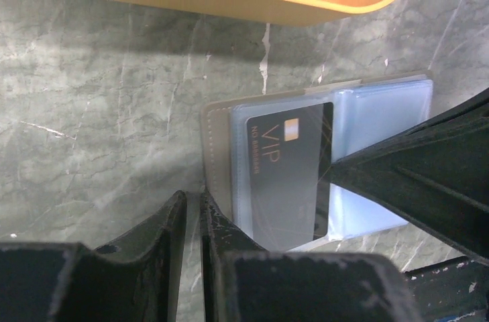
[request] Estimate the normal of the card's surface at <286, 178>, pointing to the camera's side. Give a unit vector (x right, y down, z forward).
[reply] [0.42, 0.26, -0.87]
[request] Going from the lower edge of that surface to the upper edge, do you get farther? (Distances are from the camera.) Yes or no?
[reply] No
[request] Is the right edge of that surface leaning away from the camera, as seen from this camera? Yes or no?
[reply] Yes
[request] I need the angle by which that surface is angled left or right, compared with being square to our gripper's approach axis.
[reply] Right by 21 deg
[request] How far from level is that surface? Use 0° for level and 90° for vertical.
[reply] 2 deg
